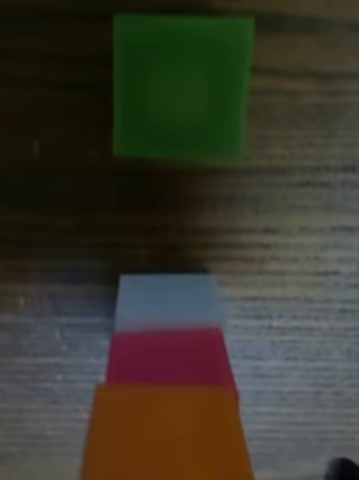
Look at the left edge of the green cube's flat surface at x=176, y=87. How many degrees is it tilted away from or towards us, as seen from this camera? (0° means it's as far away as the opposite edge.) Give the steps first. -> Normal (right, down, forward): (0.08, 0.30, -0.95)
Result: 4° towards
